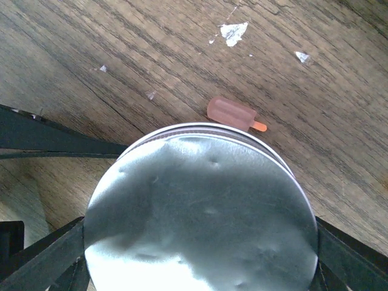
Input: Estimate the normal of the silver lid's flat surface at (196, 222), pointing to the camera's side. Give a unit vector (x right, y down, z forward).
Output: [-0.06, 0.10, -0.99]
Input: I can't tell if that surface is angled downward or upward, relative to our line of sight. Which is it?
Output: downward
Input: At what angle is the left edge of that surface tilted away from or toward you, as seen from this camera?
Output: 3 degrees away from me
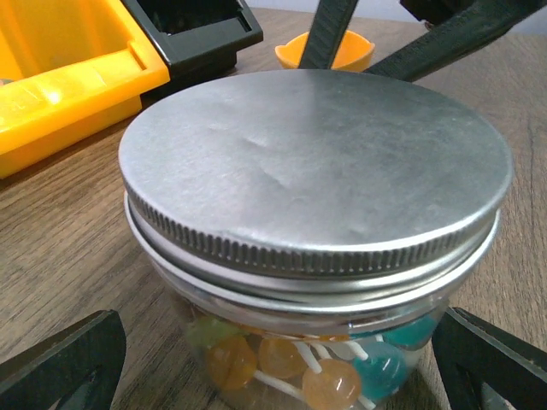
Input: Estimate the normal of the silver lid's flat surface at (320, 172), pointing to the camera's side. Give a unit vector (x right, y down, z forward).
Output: [0.00, -0.77, -0.64]
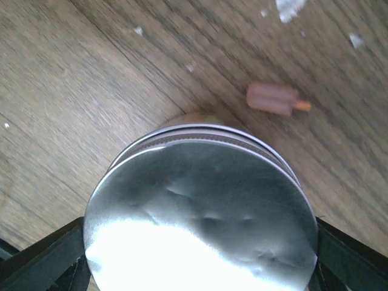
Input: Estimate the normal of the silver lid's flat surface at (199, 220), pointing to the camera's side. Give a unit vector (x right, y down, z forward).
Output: [-0.06, 0.25, -0.97]
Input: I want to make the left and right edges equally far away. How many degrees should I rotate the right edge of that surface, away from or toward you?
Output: turn it 3 degrees away from me
